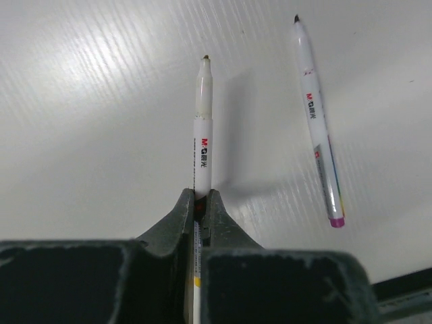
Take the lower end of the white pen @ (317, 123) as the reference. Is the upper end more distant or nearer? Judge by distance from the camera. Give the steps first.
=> Ends: upper (295, 15); lower (338, 227)
Axis, lower to upper (right, down, forward): (-0.27, -0.95, -0.19)
Result: nearer
